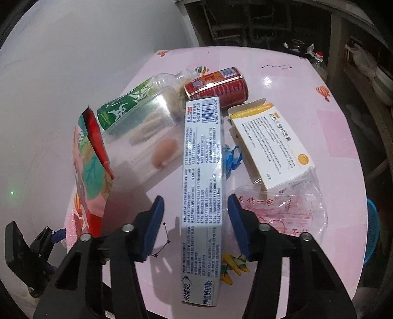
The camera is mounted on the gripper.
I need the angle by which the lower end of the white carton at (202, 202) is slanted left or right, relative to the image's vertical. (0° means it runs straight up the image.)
left by 1 deg

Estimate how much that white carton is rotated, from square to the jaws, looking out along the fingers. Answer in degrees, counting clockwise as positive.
1

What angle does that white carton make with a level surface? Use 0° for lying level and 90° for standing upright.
12 deg

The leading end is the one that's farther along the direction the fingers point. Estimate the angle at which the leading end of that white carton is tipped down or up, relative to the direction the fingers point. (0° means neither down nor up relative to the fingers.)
up by 60 deg

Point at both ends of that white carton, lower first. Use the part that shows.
(200, 305) and (202, 96)

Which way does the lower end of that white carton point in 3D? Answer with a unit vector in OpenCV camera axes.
(-0.01, 0.96, -0.28)

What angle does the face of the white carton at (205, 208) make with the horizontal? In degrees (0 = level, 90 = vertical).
12 deg

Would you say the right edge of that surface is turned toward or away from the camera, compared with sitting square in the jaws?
toward

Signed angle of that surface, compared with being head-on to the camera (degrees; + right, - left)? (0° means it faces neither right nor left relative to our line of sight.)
-16

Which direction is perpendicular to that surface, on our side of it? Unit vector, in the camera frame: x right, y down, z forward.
(-0.32, -0.27, -0.91)

